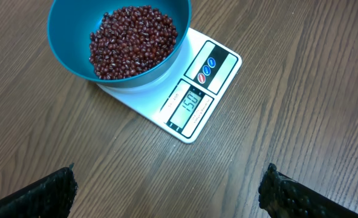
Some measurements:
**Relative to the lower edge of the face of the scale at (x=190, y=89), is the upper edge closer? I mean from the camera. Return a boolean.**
false

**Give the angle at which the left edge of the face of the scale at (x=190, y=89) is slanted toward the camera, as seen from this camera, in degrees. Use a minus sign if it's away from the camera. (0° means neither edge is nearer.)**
4

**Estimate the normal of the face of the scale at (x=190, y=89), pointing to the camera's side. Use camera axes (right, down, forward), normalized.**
(0.01, -0.20, -0.98)

